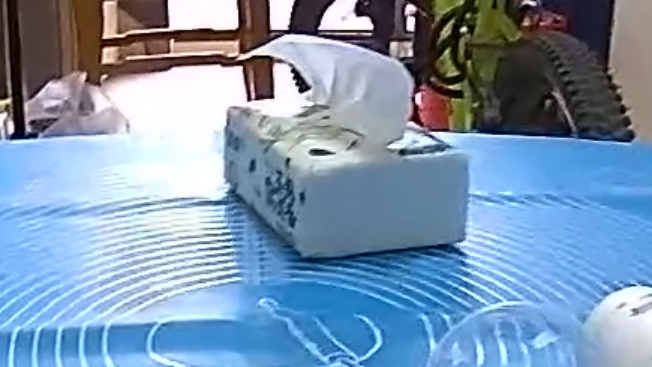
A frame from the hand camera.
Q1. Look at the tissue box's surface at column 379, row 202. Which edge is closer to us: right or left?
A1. left

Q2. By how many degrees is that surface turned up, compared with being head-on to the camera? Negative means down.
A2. -17

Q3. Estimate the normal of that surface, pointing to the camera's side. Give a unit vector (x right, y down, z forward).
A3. [0.35, 0.24, -0.90]

